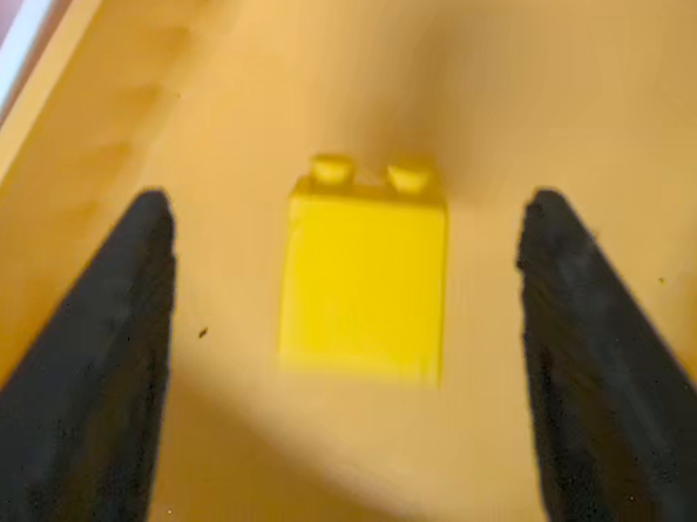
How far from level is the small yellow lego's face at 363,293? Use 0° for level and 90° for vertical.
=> 1 degree
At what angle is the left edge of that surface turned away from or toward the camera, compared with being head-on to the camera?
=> 4 degrees away from the camera
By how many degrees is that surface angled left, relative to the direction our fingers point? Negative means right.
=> 7
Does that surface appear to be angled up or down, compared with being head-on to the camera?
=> down
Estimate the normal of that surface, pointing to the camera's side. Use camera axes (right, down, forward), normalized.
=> [-0.08, 0.19, -0.98]
